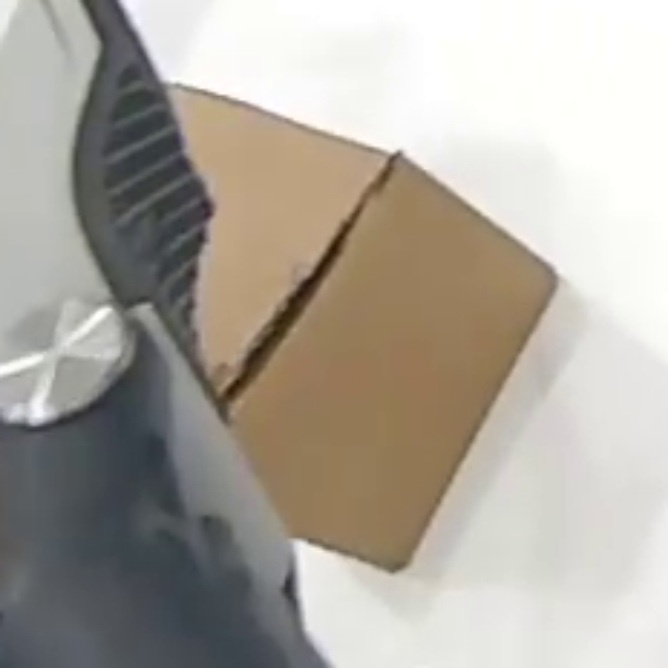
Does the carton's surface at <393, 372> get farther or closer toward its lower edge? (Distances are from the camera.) farther
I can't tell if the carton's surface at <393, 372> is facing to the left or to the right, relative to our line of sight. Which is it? right
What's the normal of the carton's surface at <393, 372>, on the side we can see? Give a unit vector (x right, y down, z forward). [0.61, 0.37, -0.70]
